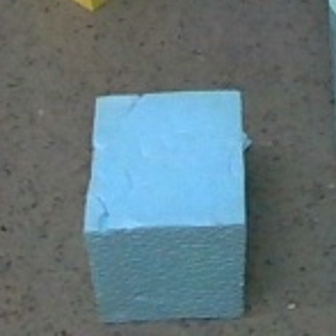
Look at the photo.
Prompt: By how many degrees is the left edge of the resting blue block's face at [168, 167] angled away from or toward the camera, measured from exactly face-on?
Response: 5 degrees away from the camera

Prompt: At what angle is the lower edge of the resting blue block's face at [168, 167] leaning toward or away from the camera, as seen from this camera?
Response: 36 degrees toward the camera

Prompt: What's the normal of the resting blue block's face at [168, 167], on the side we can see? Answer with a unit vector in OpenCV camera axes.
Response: [-0.07, -0.59, -0.80]

